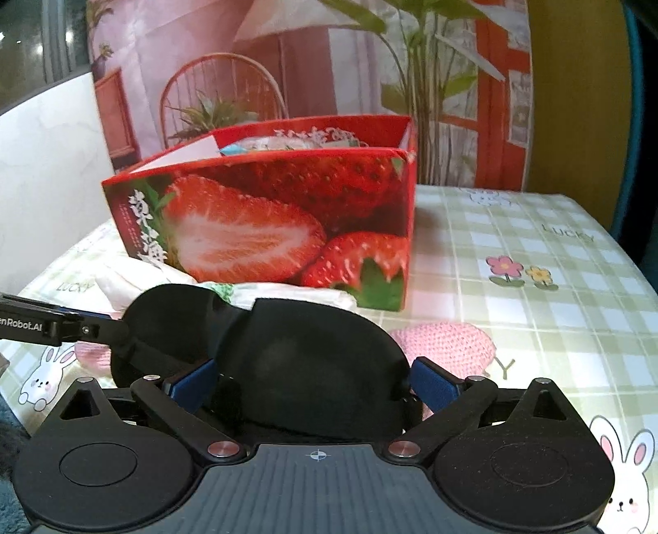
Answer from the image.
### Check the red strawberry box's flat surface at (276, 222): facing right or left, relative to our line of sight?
Left

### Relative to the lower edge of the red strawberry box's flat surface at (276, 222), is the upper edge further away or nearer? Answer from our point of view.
Nearer

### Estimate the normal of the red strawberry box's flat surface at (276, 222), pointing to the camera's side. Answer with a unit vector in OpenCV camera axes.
[-0.27, 0.55, -0.79]

